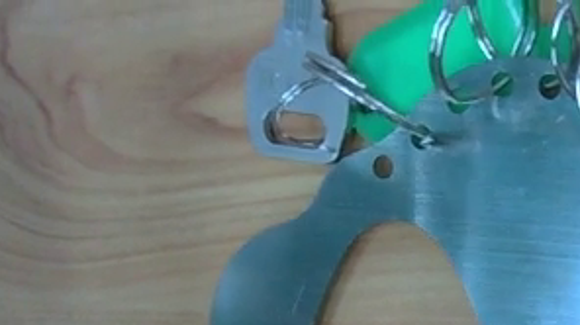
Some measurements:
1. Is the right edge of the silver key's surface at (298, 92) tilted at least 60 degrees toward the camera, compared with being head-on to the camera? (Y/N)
N
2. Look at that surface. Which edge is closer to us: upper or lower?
lower
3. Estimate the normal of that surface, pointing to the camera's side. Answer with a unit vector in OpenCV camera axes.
x=-0.64, y=-0.08, z=-0.76
